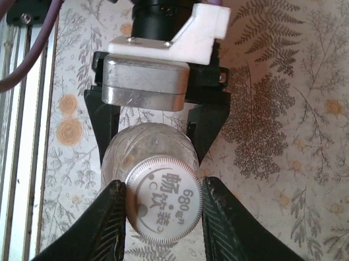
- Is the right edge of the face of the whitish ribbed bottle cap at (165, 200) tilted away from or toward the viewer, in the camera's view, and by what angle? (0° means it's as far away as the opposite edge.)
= 4° away
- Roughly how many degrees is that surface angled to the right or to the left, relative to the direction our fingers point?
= 4° right
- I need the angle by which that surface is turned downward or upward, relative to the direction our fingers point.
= 29° up
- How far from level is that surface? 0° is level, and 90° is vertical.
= 12°
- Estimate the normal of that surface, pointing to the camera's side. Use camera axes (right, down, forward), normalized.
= (0.11, 0.06, -0.99)
